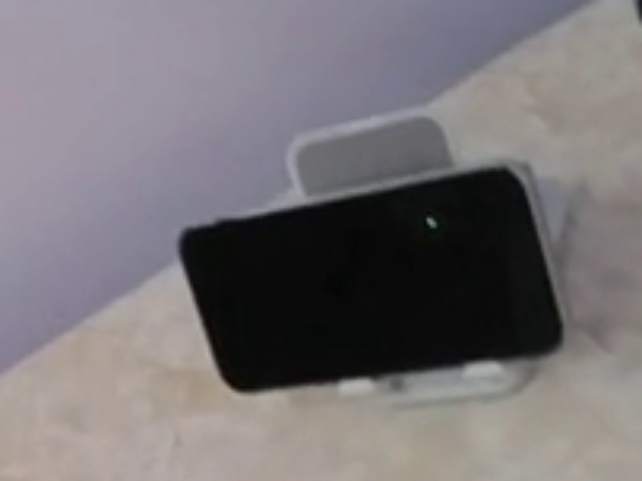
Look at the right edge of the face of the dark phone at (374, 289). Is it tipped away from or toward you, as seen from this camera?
Toward

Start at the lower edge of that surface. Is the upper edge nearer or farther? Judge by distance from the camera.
Nearer

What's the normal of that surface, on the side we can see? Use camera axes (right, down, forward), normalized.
x=-0.42, y=0.38, z=-0.83

